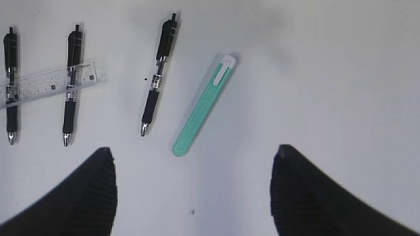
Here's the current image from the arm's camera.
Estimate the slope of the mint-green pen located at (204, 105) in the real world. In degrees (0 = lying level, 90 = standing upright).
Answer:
3°
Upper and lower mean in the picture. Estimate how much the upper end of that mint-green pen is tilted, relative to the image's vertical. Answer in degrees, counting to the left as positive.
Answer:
-29
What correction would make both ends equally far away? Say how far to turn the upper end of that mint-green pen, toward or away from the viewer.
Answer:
turn it 7° away from the viewer
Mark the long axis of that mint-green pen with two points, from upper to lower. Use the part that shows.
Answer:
(232, 56) and (176, 156)
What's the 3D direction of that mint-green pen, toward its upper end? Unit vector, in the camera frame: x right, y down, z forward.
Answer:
[0.49, -0.86, -0.15]
